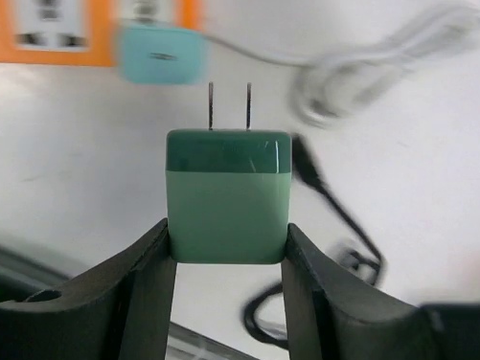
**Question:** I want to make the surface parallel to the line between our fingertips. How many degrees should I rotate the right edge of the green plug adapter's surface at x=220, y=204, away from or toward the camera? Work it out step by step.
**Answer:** Normal (right, down, forward): [-0.04, 0.23, -0.97]
Line between the fingertips: [1.00, 0.01, -0.03]
Result: Turn it 1 degree away from the camera

